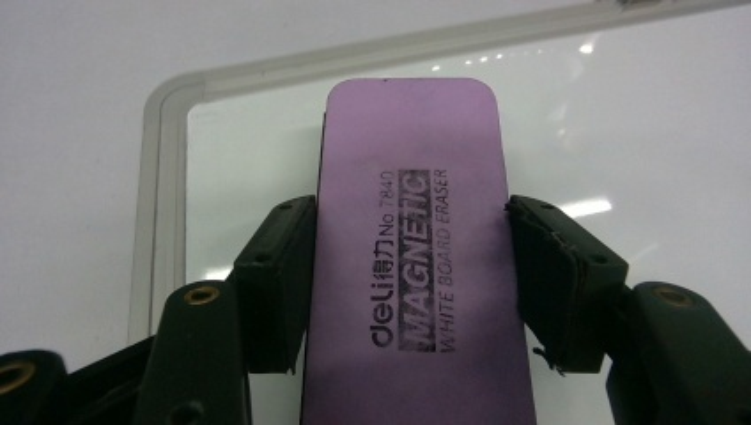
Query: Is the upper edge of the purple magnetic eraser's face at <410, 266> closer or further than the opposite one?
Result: Further.
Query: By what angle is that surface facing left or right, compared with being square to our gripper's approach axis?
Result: 0°.
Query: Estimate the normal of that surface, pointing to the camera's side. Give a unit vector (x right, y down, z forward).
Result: (0.00, -0.39, -0.92)
